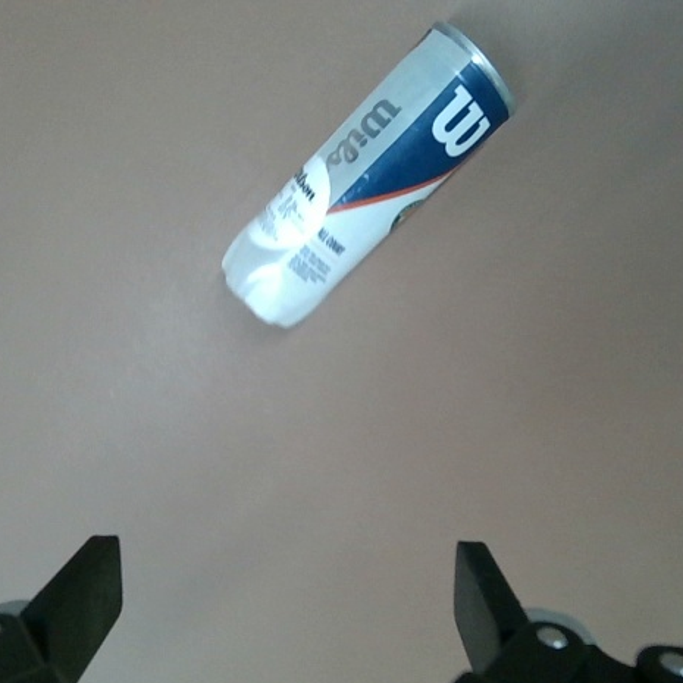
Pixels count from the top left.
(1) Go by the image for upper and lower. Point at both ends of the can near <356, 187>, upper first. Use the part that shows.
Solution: <481, 51> and <247, 306>
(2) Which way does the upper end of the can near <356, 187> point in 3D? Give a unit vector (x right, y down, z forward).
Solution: [0.69, -0.68, -0.25]
